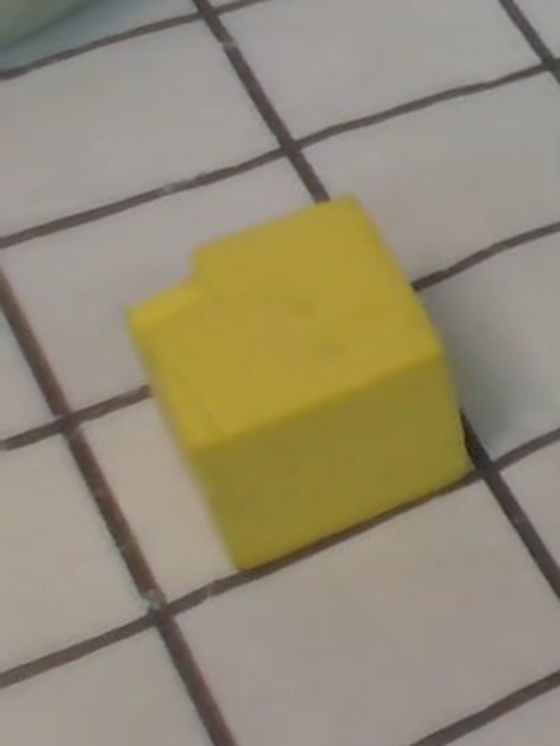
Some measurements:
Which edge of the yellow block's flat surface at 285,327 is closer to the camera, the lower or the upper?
The lower edge.
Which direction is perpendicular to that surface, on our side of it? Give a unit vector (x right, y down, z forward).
x=-0.18, y=-0.59, z=-0.79
